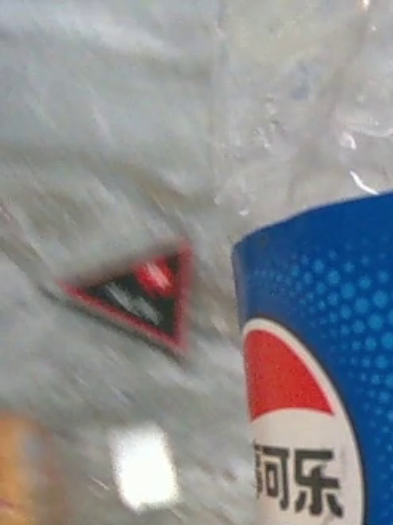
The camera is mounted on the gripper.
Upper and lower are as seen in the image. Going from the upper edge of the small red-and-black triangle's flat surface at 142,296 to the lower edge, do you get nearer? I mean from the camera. Yes.
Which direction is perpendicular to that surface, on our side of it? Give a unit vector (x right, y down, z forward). (-0.05, -0.51, -0.86)
